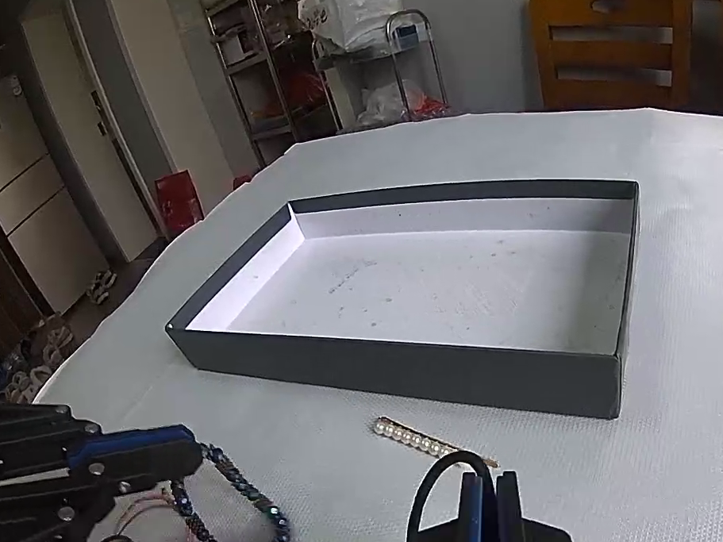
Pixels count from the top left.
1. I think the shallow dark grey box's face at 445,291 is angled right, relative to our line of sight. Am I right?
no
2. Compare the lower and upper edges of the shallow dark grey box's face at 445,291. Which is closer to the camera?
lower
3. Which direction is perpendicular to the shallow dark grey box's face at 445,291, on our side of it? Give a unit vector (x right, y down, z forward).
[-0.34, -0.81, -0.49]
